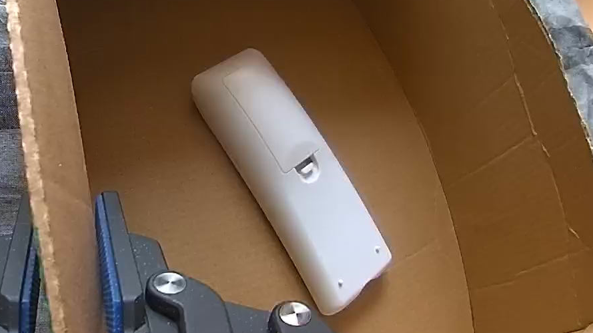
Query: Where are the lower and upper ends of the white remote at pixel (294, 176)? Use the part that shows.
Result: (360, 297) and (216, 60)
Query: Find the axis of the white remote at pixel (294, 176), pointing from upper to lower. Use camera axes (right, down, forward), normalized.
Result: (0.56, 0.83, 0.02)
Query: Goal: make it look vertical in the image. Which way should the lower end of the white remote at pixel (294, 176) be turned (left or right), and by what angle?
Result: turn it 31 degrees left
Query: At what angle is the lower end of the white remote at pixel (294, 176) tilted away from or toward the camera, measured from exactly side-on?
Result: 2 degrees away from the camera
